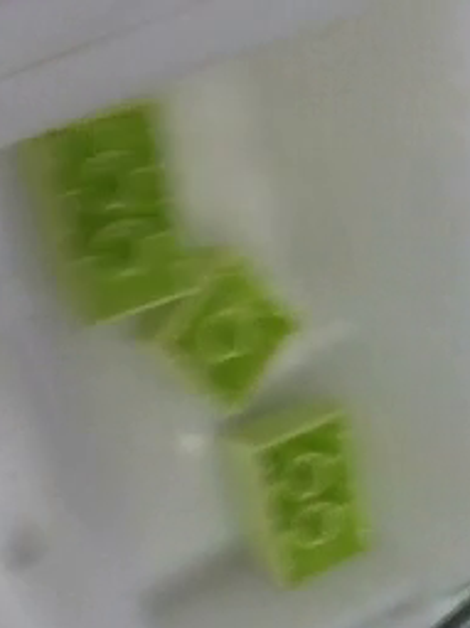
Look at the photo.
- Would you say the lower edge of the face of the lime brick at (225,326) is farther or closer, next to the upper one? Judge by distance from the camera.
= Farther.
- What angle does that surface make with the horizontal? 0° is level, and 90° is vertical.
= 21 degrees.
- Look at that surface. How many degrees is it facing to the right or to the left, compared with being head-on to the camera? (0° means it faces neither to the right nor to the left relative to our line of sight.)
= To the right by 18 degrees.
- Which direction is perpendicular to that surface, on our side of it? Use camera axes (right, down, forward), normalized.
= [0.29, 0.39, -0.87]
